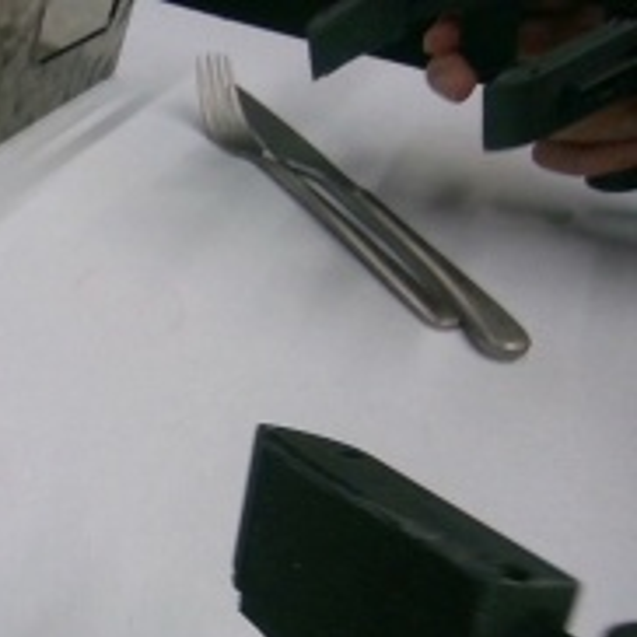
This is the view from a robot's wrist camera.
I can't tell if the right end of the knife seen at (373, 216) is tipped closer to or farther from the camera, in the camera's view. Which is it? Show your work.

Ends: right (529, 349); left (232, 97)
Axis, left to right (right, down, forward): (0.52, 0.63, -0.57)
Result: Closer.

